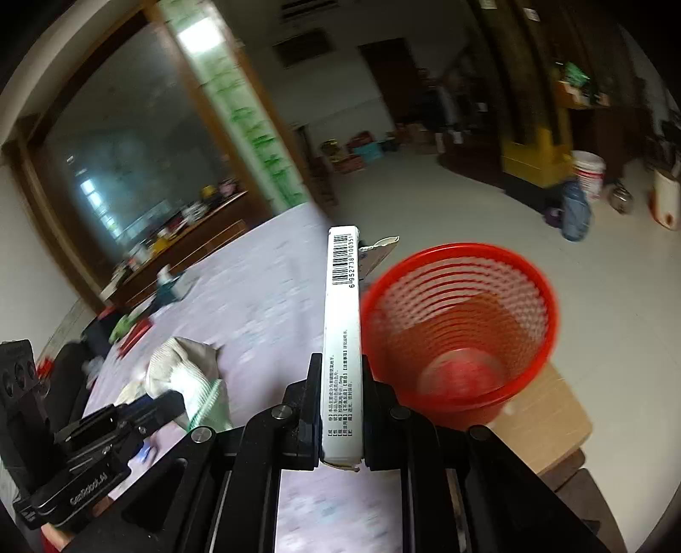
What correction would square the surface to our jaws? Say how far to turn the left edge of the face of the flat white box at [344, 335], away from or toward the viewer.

Turn it 7 deg toward the viewer

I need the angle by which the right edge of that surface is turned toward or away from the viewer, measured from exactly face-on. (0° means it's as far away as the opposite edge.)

5 deg toward the viewer

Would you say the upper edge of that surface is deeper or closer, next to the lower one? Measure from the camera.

Deeper

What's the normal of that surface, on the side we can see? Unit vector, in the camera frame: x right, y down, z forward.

(-0.09, -0.63, -0.77)

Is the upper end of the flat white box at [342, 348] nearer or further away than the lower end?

Further away

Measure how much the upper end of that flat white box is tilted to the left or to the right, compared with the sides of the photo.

2 deg to the right

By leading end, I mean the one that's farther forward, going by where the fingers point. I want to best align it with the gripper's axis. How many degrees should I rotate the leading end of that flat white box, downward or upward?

Turn it 39 deg downward

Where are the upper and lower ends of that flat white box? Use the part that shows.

[344, 225] and [338, 471]

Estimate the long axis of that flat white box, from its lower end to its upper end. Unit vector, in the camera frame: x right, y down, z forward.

(0.02, -0.77, 0.64)

